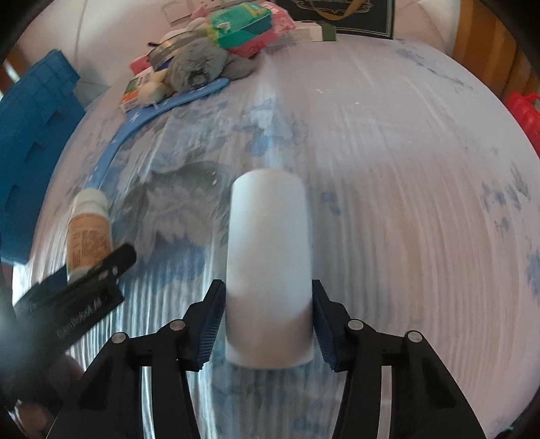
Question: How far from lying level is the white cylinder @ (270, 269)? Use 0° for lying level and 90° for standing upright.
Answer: 3 degrees.

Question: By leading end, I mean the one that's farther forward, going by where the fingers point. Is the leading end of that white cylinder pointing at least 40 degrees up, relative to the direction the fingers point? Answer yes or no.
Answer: Yes.

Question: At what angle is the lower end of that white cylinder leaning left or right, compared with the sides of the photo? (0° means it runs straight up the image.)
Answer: Right by 1 degree.

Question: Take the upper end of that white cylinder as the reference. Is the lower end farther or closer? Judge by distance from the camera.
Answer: Closer.

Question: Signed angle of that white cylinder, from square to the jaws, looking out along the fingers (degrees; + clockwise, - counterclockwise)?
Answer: -1

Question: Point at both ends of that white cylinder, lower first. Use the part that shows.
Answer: (271, 369) and (268, 168)

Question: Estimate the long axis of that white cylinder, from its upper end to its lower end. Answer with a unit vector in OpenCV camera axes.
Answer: x=0.02, y=0.93, z=-0.36

